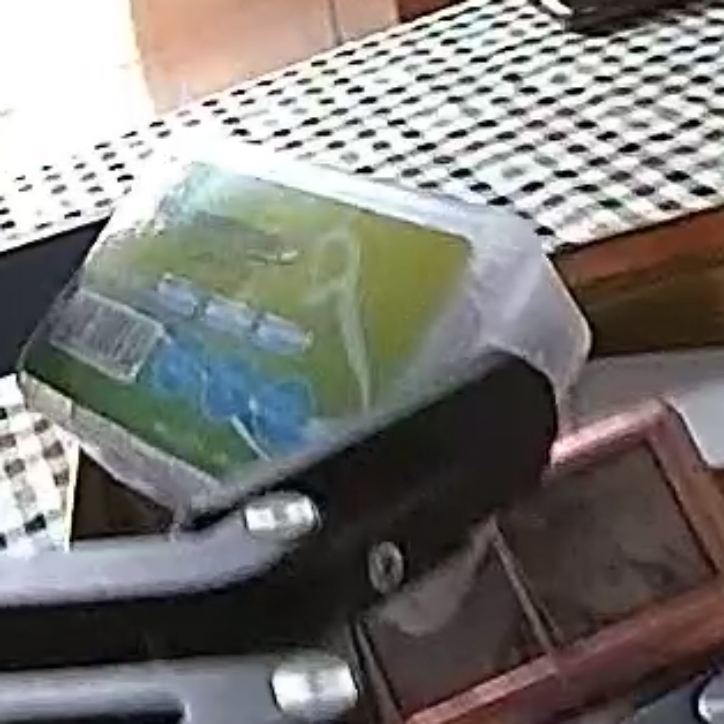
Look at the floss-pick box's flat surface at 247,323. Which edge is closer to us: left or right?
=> the right edge
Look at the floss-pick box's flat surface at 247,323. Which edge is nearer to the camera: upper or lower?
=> the lower edge
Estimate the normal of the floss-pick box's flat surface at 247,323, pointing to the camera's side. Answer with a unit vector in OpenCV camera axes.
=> (-0.49, -0.52, -0.70)
